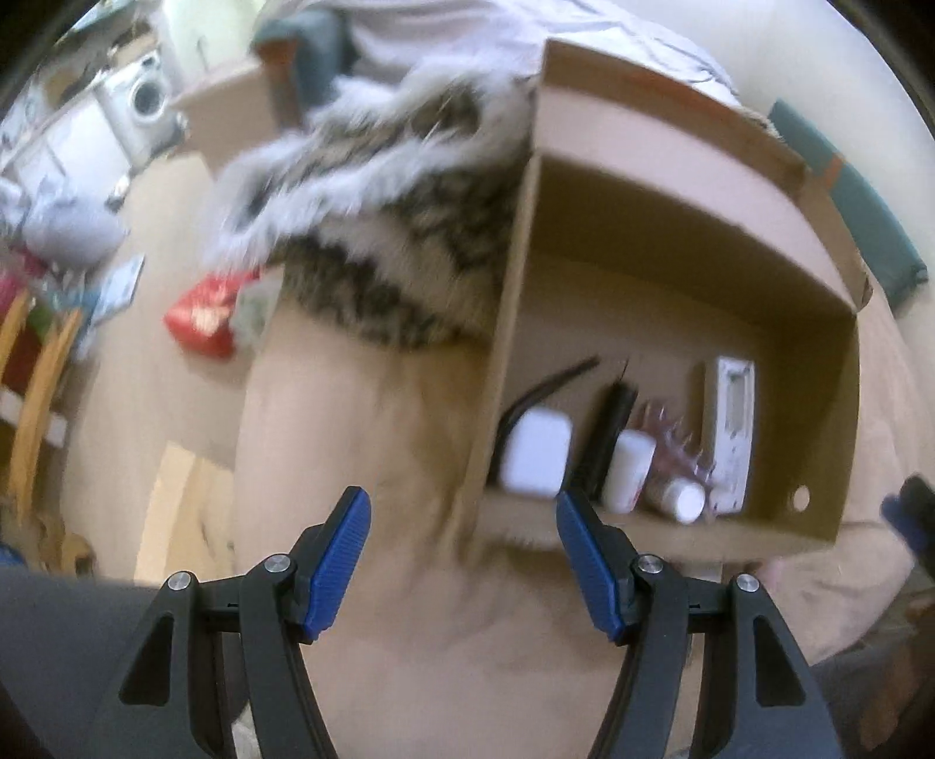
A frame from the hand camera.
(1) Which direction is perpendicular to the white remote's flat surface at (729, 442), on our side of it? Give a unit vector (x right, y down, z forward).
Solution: x=0.03, y=-0.11, z=-0.99
